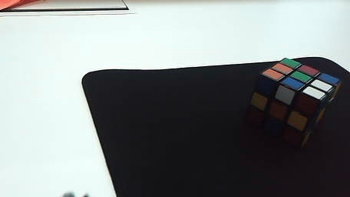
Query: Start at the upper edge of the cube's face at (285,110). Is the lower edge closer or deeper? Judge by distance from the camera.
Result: Deeper
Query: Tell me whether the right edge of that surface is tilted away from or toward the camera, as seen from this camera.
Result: Toward the camera
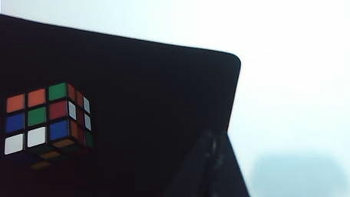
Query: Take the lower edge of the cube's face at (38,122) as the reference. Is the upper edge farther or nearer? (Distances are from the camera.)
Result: Farther
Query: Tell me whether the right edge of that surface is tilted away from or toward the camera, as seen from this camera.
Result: Toward the camera
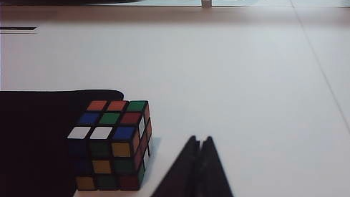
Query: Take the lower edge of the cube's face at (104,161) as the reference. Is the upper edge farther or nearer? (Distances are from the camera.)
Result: Nearer
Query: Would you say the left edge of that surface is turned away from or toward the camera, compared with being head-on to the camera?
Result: Away from the camera
